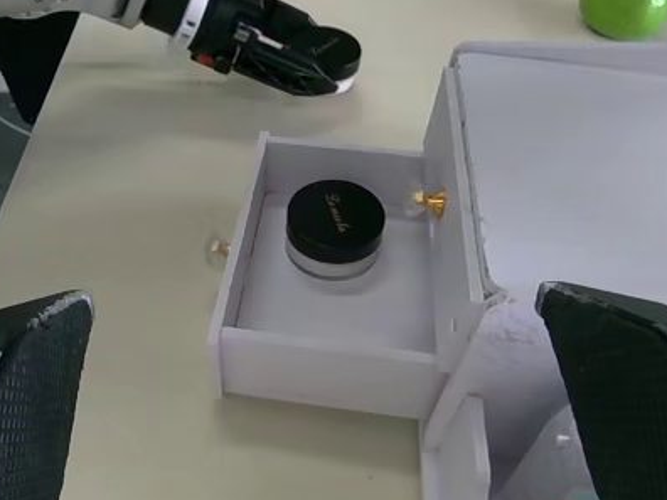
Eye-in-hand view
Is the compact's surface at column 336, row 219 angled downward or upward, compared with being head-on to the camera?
Upward.
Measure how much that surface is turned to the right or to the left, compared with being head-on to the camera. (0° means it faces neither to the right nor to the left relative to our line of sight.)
To the right by 5°.
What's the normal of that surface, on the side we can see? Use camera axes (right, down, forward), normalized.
(0.06, -0.67, -0.74)
